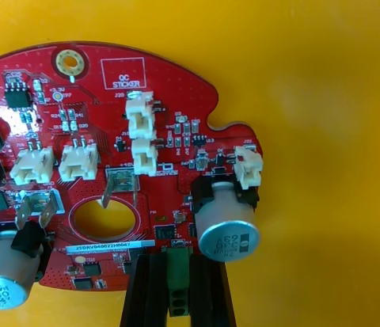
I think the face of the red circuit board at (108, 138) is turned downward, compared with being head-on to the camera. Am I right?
Yep
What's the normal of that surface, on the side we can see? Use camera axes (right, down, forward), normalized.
x=0.08, y=0.53, z=-0.85
